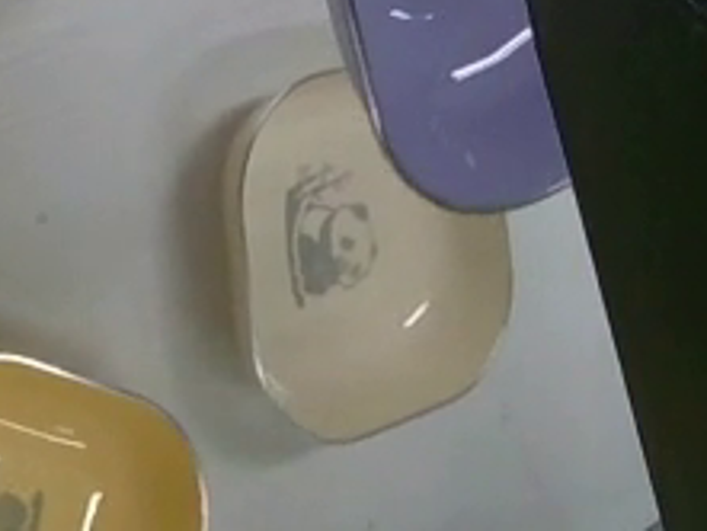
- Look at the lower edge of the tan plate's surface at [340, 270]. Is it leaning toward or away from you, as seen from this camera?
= Away.
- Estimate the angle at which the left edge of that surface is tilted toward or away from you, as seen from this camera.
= Toward by 41°.
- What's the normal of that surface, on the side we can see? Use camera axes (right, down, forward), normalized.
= x=0.66, y=0.11, z=-0.74
